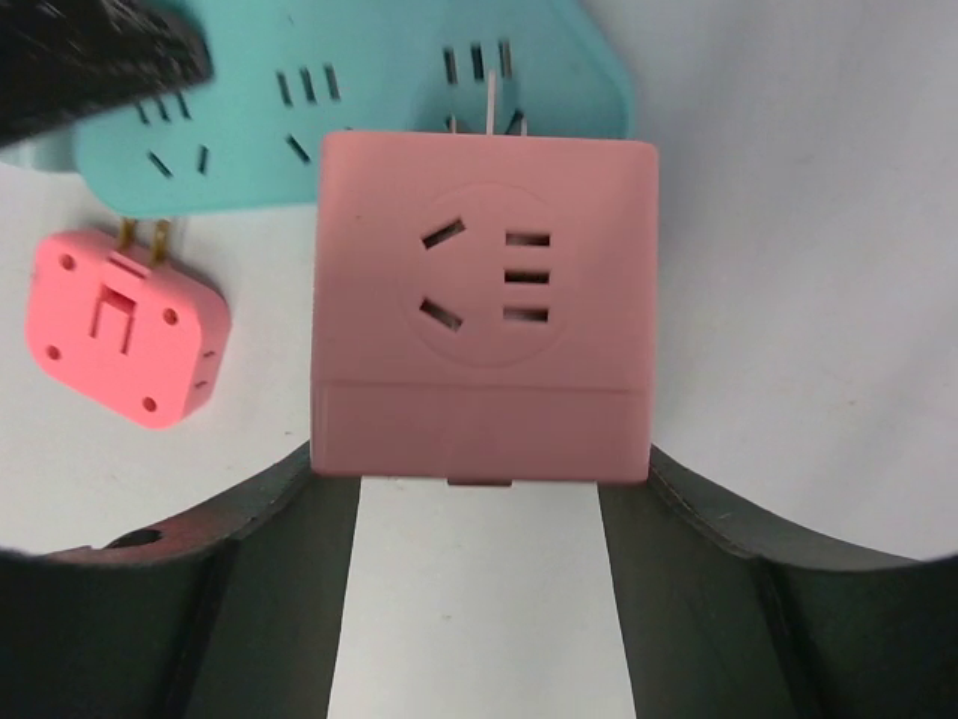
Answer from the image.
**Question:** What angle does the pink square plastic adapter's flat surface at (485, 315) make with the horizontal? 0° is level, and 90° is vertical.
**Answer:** 21 degrees

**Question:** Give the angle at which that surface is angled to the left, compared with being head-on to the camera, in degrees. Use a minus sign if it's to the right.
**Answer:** 0

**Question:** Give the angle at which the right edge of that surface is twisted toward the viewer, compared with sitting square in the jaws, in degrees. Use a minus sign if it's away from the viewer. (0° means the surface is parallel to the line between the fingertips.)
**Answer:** -1

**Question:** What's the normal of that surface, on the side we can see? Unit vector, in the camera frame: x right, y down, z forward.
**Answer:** x=-0.01, y=0.03, z=-1.00

